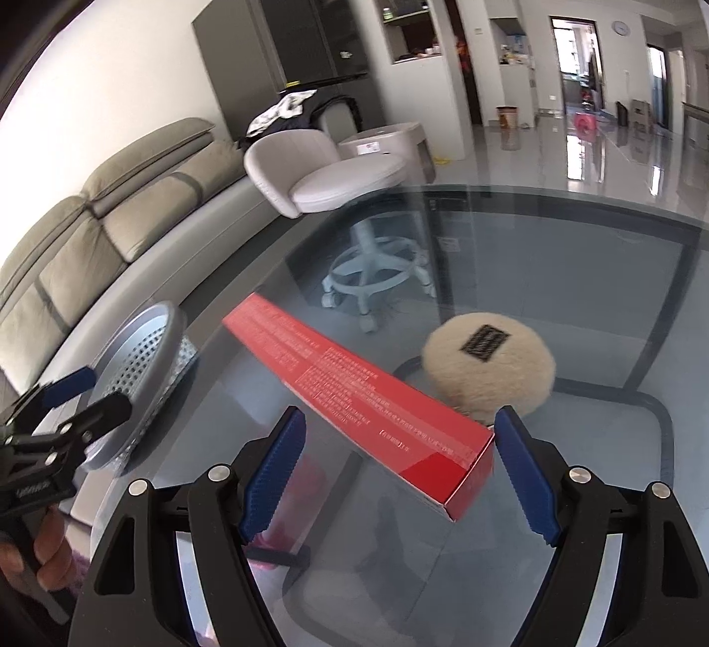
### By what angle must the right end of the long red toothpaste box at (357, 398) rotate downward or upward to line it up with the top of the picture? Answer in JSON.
{"turn": "up", "degrees": 37}

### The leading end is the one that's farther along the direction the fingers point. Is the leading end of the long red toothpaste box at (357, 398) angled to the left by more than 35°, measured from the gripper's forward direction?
Yes.

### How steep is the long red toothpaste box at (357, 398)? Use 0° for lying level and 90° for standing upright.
1°.

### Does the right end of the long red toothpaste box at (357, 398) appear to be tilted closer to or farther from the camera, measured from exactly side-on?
Closer.

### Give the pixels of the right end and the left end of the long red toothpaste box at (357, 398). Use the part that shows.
(484, 485) and (238, 300)

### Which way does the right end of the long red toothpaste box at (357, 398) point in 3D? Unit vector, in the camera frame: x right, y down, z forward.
(0.62, 0.32, -0.72)

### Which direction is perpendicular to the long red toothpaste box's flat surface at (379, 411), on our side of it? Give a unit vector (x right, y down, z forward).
(-0.32, -0.73, -0.61)

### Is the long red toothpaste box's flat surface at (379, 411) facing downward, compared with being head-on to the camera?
No.

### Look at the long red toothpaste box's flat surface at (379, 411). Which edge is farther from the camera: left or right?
Left.

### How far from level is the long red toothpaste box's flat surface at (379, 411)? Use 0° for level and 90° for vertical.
1°.

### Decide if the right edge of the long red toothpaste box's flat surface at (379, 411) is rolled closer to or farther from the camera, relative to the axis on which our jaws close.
Closer.

